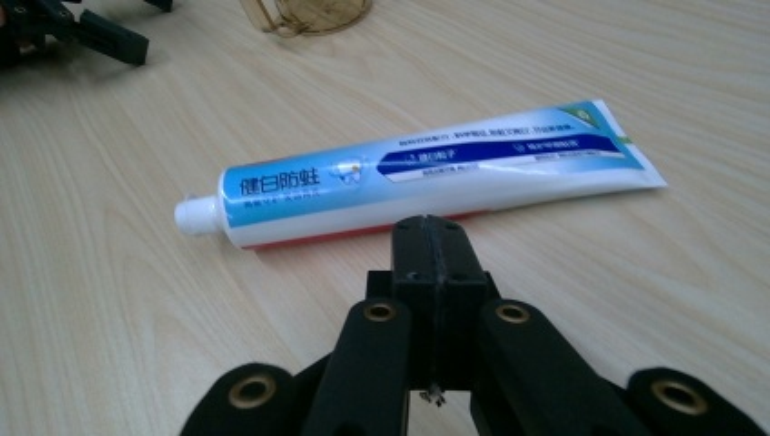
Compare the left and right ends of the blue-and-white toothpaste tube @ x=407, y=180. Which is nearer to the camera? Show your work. Ends: right x=660, y=134; left x=176, y=223
Axis, left to right (right, down, forward): x=0.98, y=-0.19, z=0.08
Result: left
